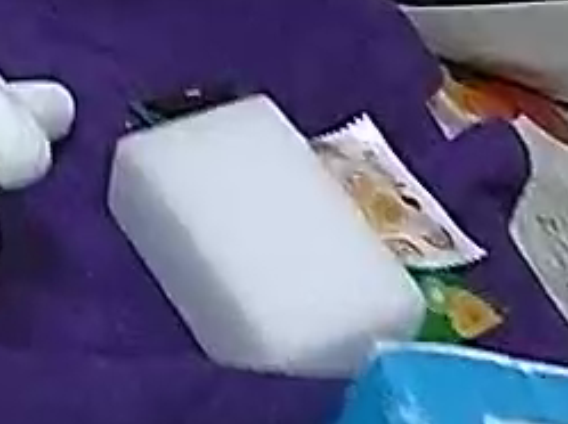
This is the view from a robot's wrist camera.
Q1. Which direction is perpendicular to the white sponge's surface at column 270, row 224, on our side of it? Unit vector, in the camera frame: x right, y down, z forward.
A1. x=0.21, y=-0.65, z=-0.73

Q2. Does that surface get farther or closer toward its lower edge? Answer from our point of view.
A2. Closer

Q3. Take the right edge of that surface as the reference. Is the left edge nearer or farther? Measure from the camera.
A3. Nearer

